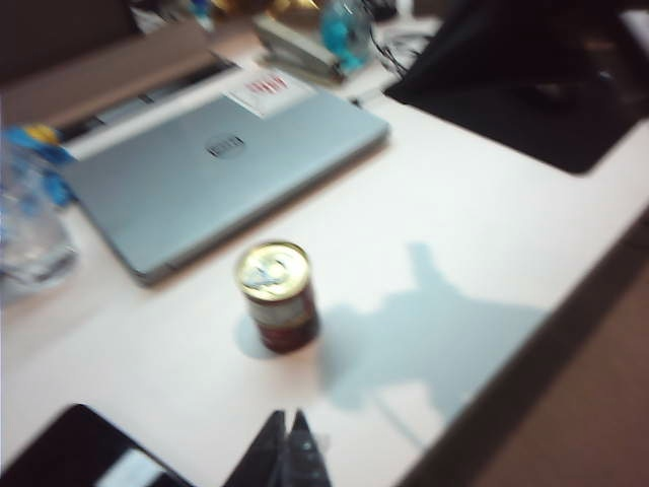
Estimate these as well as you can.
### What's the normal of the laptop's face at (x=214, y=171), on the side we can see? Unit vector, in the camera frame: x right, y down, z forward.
[-0.09, -0.69, -0.72]

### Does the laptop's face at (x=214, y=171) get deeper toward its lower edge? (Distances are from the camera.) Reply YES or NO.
NO

